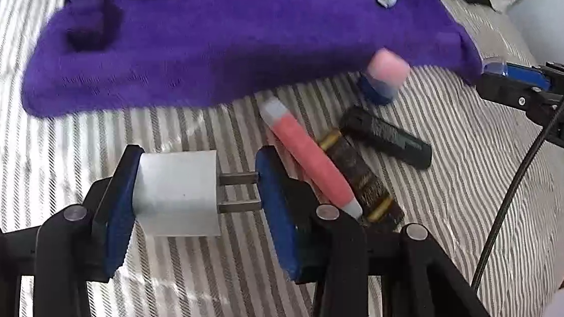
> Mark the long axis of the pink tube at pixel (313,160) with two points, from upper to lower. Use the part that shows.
(264,102) and (359,217)
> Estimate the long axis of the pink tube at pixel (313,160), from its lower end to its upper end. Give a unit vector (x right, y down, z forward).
(-0.64, -0.77, 0.02)
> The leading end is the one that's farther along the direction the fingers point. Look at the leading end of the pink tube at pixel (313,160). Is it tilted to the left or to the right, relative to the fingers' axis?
left
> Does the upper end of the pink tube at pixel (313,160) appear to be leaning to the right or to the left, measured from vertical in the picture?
left
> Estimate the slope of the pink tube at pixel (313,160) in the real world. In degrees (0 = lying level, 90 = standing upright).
1°
